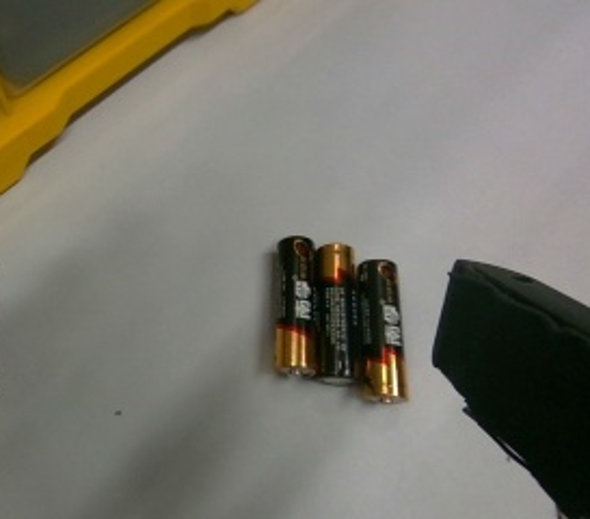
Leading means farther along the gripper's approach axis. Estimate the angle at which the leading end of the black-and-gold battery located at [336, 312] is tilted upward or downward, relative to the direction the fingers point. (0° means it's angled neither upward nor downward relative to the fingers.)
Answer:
51 degrees upward.
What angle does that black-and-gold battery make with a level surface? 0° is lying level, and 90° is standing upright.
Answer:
3 degrees.
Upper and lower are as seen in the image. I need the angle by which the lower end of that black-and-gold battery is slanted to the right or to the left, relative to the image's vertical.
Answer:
3 degrees to the right.
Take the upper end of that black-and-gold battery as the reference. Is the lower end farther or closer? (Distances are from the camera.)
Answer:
Closer.
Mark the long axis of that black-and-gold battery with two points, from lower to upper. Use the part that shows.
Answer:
[340, 383] and [333, 243]
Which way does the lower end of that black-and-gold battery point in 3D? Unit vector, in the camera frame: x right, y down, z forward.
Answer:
(0.02, 0.93, -0.37)
